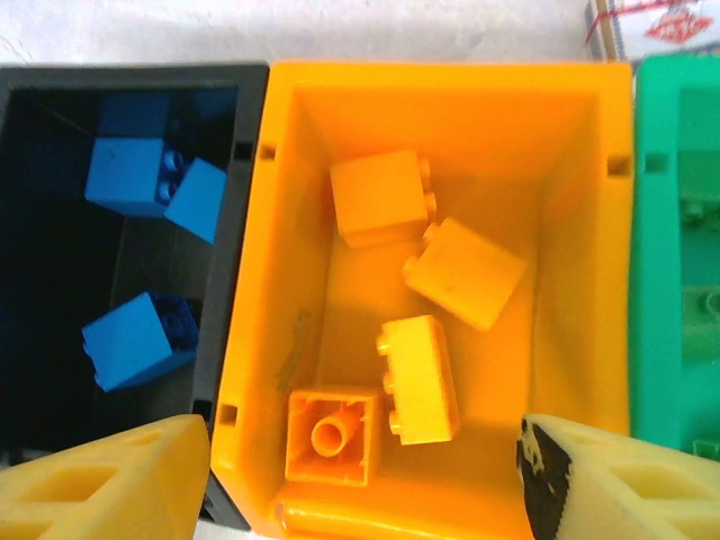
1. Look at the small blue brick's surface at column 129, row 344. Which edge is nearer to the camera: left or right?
right
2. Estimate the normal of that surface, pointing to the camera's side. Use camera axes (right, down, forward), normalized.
[-0.15, -0.15, -0.98]
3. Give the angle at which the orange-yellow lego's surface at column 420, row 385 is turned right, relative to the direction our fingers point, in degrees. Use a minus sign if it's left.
-8
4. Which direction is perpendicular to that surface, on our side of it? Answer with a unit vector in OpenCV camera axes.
[-0.11, -0.16, -0.98]
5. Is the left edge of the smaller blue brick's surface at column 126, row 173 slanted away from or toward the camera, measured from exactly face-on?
away
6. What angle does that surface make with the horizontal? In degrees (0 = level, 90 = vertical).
2 degrees
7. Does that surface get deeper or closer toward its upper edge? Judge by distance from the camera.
deeper
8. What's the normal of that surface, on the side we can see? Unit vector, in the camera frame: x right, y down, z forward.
[-0.15, -0.13, -0.98]
